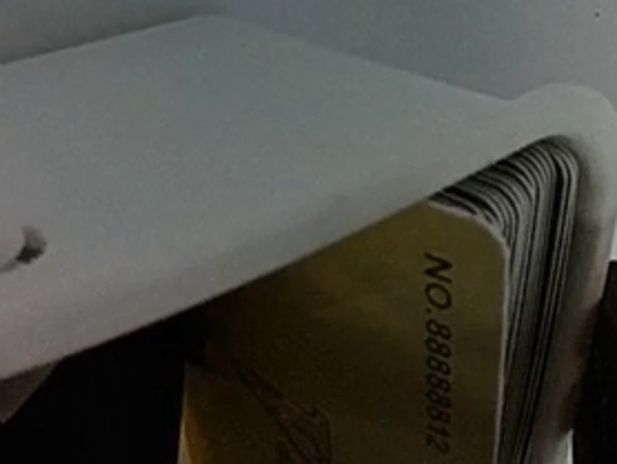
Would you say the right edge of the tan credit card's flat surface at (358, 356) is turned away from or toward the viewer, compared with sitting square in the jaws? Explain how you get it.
Normal (right, down, forward): (-0.50, 0.54, -0.68)
Line between the fingertips: (1.00, 0.00, -0.07)
Result: toward the viewer

